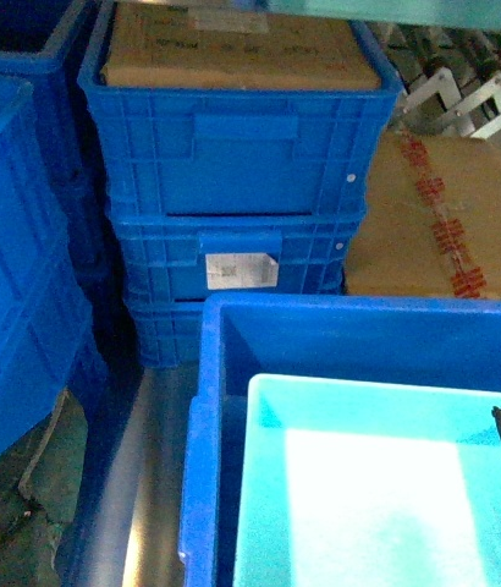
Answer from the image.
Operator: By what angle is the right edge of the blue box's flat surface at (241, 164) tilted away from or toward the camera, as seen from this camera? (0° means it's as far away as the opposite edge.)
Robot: Away from the camera by 8°.
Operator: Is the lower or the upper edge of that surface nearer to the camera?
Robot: The upper edge.
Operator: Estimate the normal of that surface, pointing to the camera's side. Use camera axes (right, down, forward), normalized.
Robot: (0.12, 0.73, -0.67)
